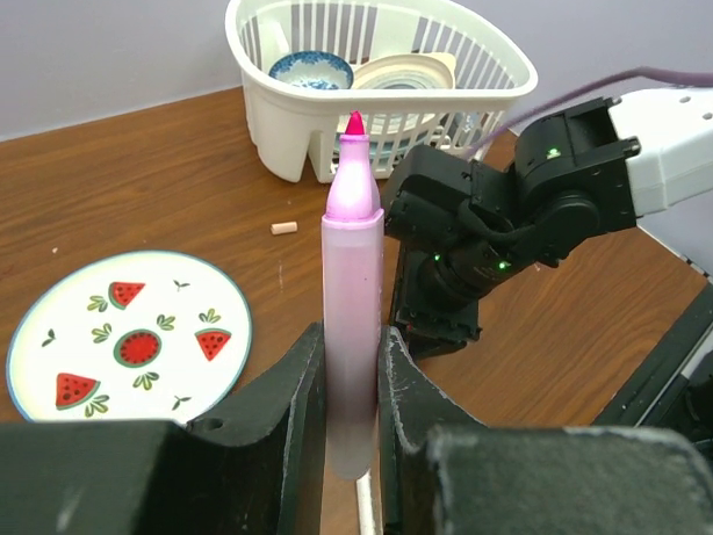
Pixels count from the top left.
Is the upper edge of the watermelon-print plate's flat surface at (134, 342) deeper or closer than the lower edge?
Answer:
deeper
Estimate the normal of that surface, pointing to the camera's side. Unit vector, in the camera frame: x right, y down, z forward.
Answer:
x=0.16, y=-0.60, z=-0.78
